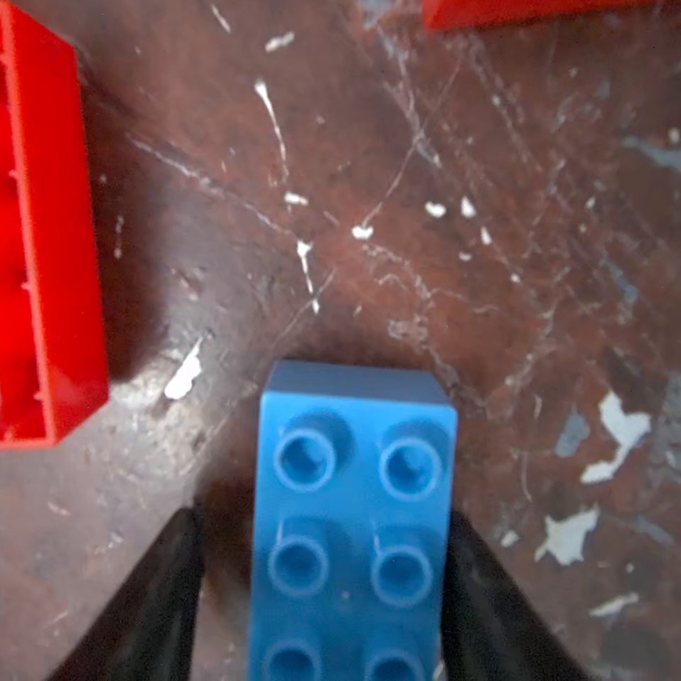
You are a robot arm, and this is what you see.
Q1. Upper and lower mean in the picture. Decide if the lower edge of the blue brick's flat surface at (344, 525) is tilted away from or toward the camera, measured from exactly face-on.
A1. away

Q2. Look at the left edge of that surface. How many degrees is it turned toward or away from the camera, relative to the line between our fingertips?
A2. 2 degrees away

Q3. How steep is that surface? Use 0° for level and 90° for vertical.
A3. 4 degrees

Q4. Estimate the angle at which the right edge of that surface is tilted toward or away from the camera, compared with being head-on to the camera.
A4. 2 degrees away

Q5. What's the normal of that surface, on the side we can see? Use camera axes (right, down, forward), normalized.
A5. x=0.03, y=0.16, z=-0.99

